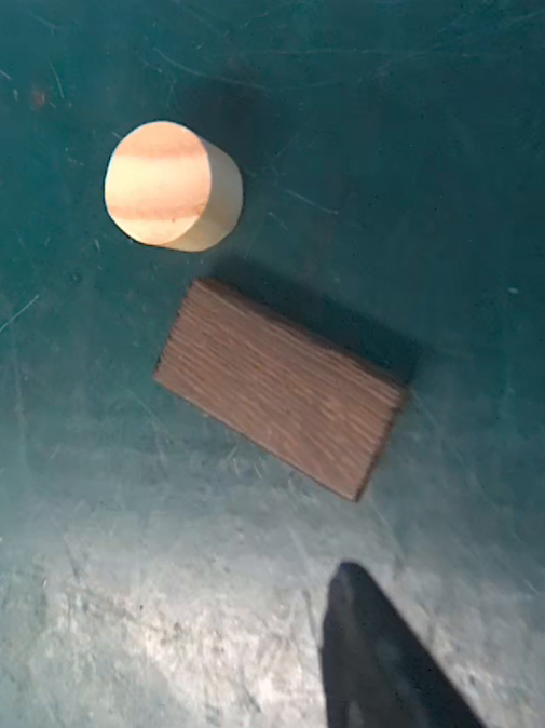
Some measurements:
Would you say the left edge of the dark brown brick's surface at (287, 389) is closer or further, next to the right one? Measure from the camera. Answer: Further
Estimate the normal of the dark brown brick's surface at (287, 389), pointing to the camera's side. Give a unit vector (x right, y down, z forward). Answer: x=-0.24, y=0.10, z=-0.97
